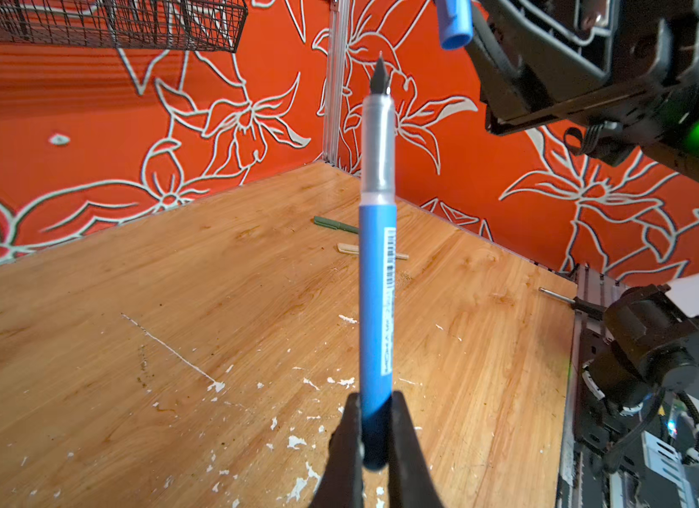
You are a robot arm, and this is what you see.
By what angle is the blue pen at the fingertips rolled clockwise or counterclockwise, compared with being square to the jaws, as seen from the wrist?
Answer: 1° CW.
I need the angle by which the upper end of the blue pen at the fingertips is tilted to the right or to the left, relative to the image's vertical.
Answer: 1° right.
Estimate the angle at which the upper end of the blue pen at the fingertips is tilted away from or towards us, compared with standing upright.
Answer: 30° away.
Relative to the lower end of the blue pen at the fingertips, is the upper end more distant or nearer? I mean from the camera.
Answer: Nearer.
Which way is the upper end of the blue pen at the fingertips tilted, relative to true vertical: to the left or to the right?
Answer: Left.
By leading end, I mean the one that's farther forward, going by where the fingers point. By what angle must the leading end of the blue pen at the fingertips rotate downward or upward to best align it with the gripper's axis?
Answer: Turn it 69° down.
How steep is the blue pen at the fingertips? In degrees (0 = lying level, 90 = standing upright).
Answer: 58°.
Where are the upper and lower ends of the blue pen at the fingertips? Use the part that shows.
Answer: (379, 55) and (375, 469)
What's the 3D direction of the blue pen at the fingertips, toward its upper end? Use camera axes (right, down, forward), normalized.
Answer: (0.00, -0.99, -0.12)
